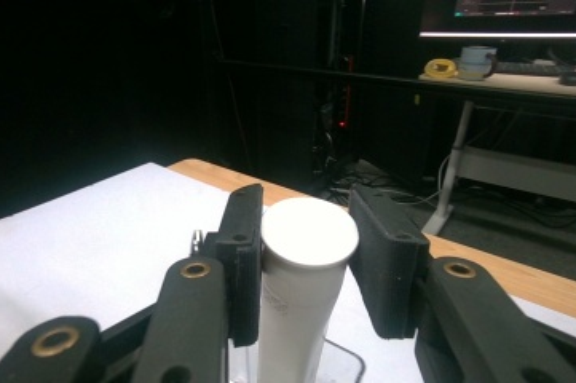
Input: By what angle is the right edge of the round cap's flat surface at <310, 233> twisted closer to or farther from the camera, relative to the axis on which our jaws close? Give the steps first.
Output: Normal (right, down, forward): x=0.14, y=-0.79, z=-0.59
Line between the fingertips: x=1.00, y=0.01, z=0.06
Result: Farther by 6 degrees.
